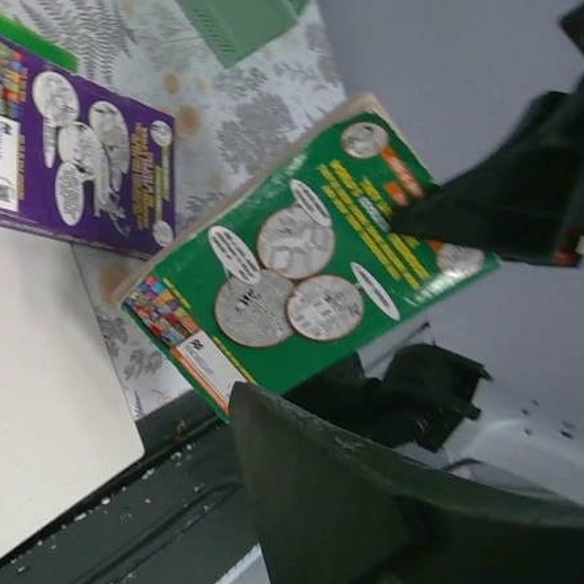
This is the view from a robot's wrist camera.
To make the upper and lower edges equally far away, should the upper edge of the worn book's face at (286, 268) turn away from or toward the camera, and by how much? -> turn it 16 deg away from the camera
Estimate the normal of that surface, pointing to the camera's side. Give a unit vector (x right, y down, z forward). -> (0.09, 0.32, -0.94)
